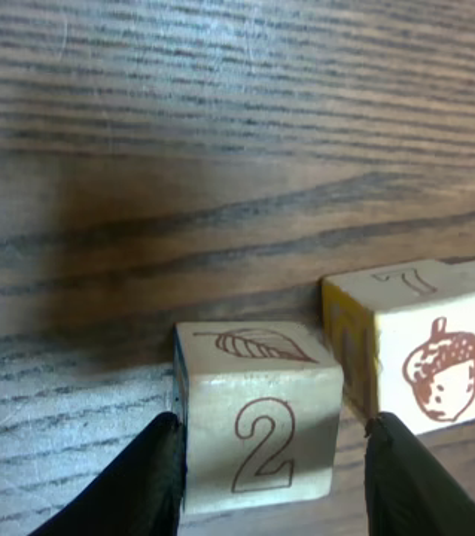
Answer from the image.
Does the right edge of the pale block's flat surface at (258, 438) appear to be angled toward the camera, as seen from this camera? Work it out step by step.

Normal (right, down, forward): x=0.19, y=0.17, z=-0.97
Result: No.

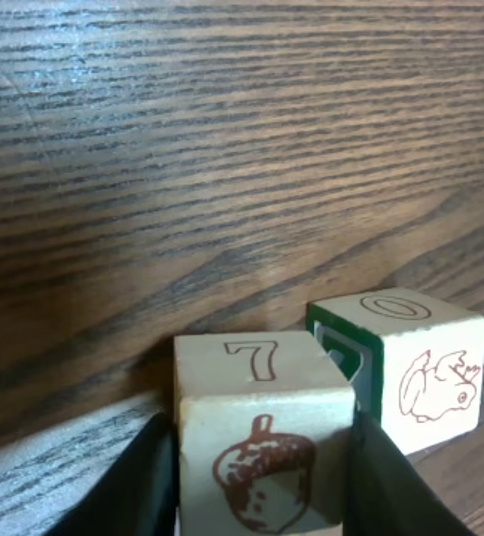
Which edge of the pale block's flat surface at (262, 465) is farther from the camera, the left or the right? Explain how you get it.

Normal (right, down, forward): x=0.12, y=0.20, z=-0.97
Result: The right edge.

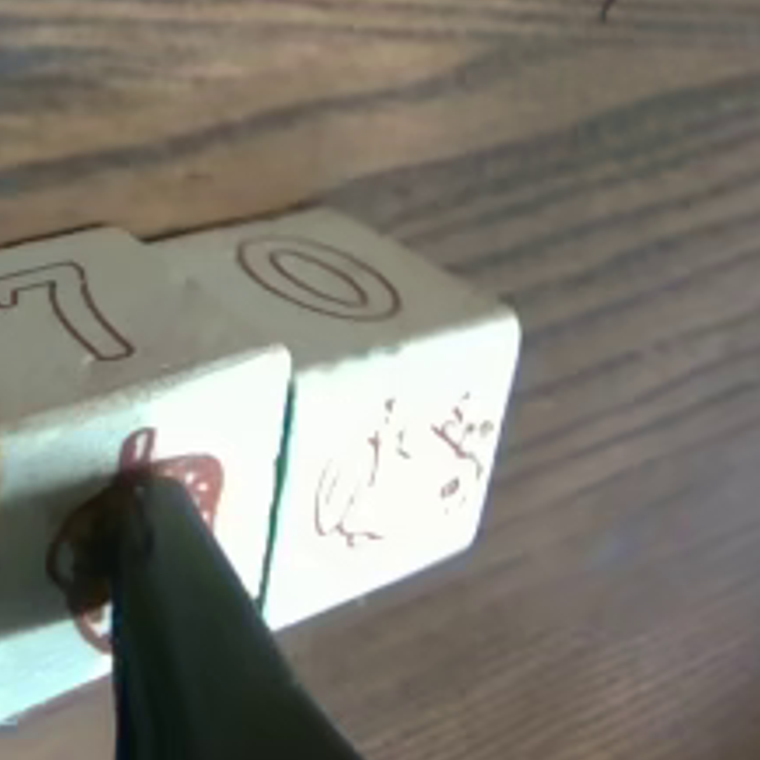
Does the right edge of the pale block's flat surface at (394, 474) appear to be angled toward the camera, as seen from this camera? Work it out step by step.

Normal (right, down, forward): x=0.70, y=0.41, z=-0.58
Result: No.

